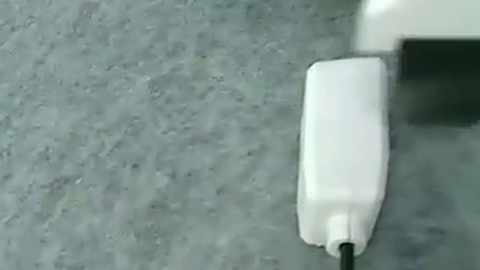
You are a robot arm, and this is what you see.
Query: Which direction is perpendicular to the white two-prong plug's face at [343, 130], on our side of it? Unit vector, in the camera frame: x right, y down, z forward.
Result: [-0.15, -0.63, -0.76]
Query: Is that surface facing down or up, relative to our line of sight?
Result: up
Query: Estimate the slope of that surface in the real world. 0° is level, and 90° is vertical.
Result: 8 degrees
